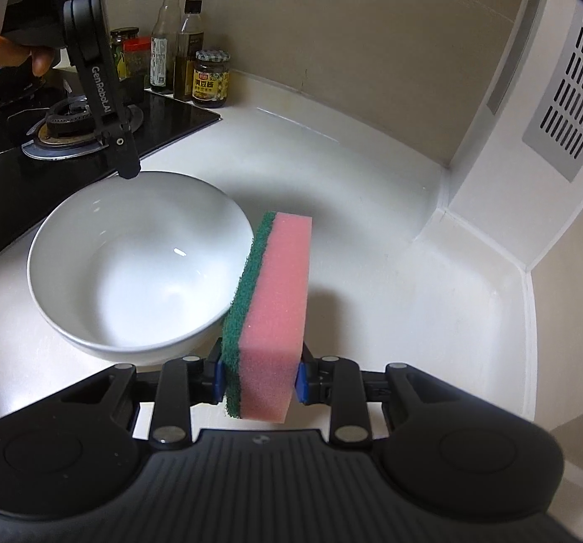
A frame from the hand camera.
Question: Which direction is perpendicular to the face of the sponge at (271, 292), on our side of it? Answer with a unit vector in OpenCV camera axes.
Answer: (0.08, -0.75, -0.66)

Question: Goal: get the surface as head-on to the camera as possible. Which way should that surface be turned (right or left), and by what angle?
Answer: turn it left by 3°

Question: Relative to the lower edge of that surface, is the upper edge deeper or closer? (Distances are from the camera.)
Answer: deeper

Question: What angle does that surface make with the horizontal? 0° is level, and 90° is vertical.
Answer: 14°

